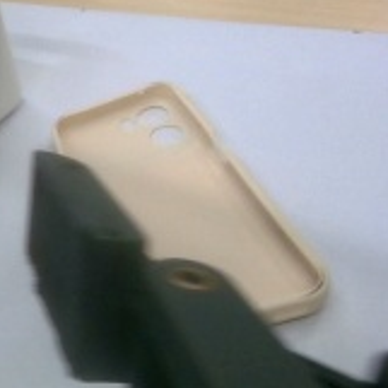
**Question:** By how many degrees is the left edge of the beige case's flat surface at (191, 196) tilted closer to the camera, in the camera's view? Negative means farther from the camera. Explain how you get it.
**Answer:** Normal (right, down, forward): x=-0.06, y=-0.67, z=-0.74
Result: -5

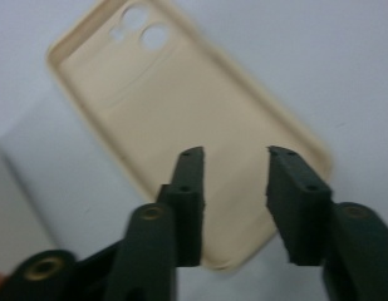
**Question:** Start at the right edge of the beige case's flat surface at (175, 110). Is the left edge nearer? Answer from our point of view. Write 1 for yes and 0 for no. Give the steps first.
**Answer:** Normal (right, down, forward): x=-0.25, y=-0.20, z=-0.95
Result: 0

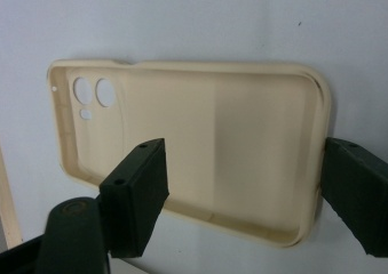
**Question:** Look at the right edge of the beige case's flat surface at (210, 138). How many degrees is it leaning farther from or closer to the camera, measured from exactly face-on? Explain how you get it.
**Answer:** Normal (right, down, forward): x=-0.53, y=0.21, z=-0.82
Result: closer to the camera by 30 degrees

